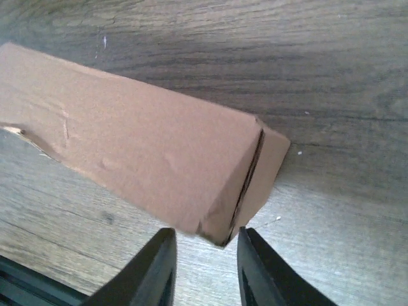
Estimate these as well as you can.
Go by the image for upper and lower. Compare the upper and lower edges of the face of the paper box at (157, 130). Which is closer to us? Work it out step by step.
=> Normal (right, down, forward): [-0.26, -0.31, -0.92]
Result: the lower edge
